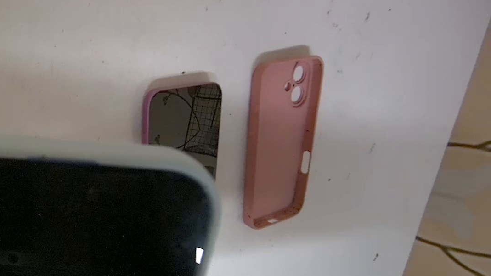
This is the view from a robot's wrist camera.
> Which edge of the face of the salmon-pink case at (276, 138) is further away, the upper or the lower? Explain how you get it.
Normal (right, down, forward): x=0.77, y=0.18, z=-0.61
Result: Lower
